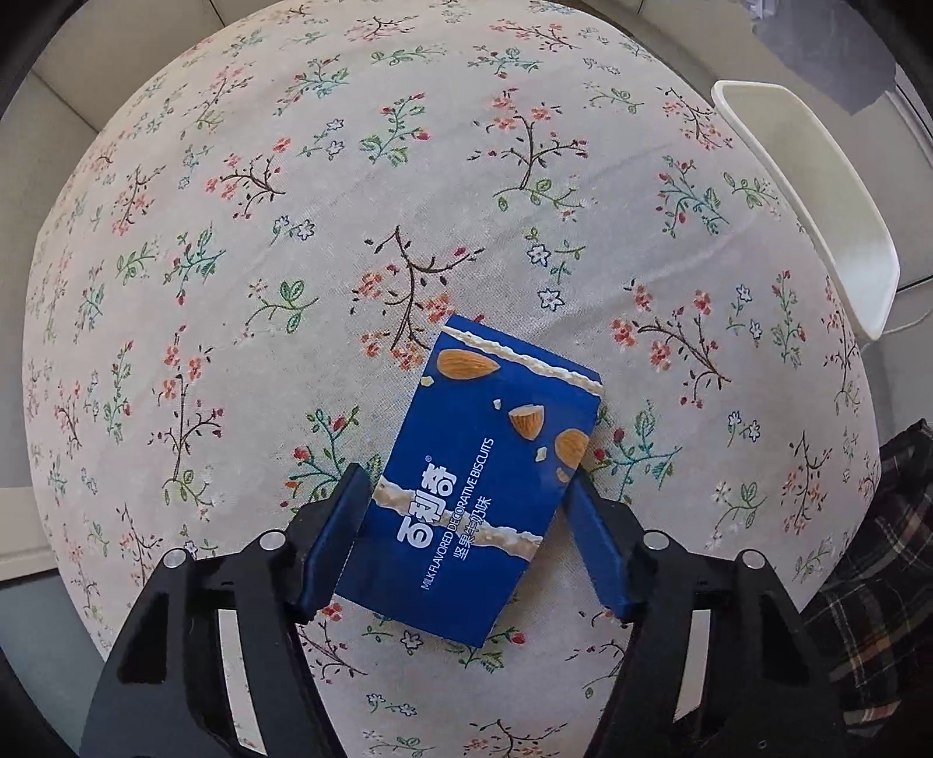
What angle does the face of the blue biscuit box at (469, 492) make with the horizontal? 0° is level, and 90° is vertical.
1 deg
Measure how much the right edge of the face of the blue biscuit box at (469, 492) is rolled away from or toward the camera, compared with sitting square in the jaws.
2 deg toward
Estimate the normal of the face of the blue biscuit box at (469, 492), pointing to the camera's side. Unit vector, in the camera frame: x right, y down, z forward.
(-0.02, -0.10, -0.99)
